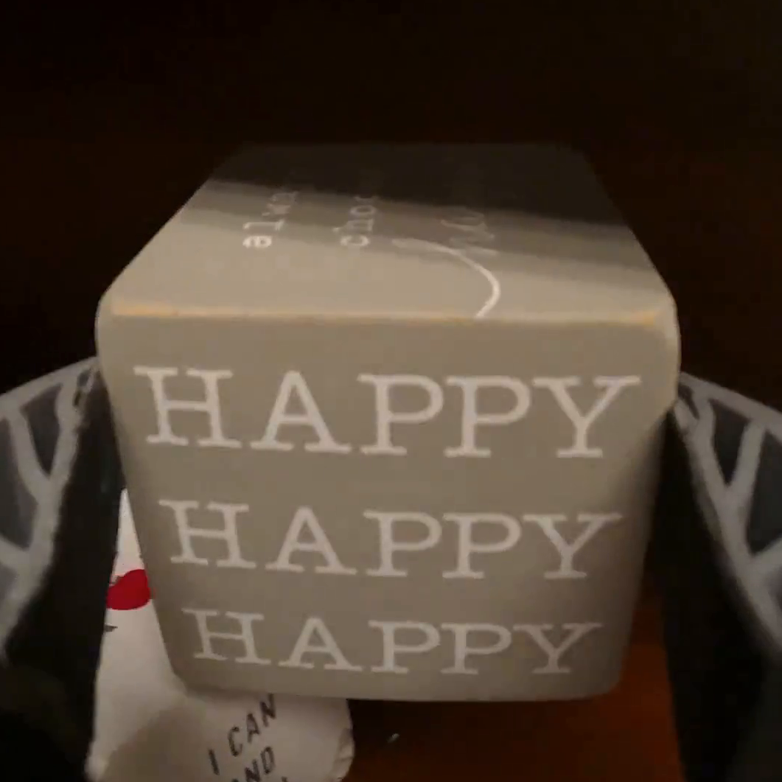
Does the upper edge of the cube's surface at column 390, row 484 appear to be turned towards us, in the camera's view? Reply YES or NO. YES
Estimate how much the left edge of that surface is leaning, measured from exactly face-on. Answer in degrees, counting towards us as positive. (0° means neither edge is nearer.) -1
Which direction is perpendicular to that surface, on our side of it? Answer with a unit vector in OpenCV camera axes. [-0.02, 0.55, -0.83]
